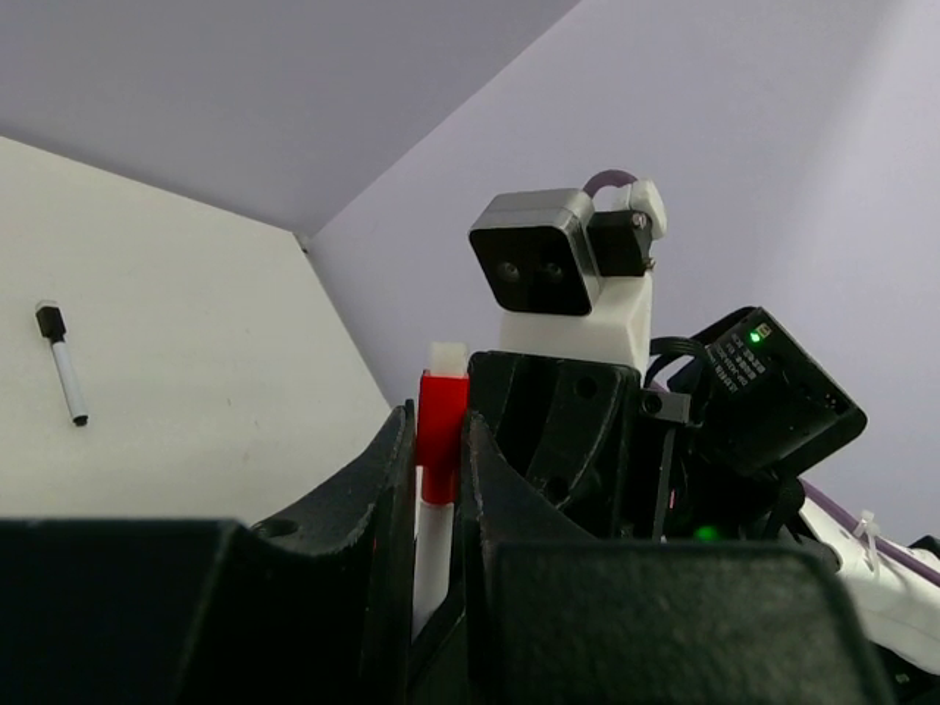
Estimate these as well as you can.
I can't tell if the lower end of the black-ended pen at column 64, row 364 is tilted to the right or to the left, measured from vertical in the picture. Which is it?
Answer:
Right.
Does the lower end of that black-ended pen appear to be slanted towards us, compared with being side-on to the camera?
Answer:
Yes.
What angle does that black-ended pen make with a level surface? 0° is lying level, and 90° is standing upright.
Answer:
3 degrees.
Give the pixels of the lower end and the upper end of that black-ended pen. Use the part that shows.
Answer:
column 82, row 425 and column 45, row 301
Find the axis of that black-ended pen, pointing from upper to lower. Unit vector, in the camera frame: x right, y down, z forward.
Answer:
(0.44, 0.86, -0.25)
